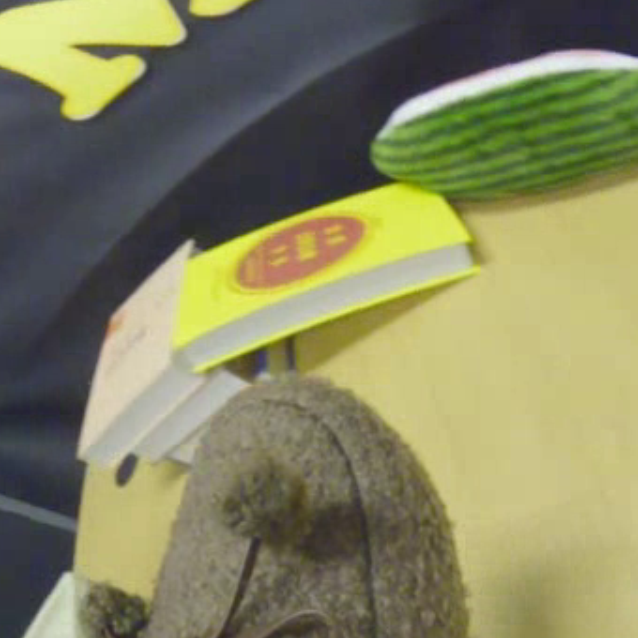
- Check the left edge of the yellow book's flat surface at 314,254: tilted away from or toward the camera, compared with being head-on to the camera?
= Away.
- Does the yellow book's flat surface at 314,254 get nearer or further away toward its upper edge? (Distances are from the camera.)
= Further away.
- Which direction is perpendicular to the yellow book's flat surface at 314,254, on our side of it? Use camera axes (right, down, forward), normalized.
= [-0.42, -0.72, -0.55]
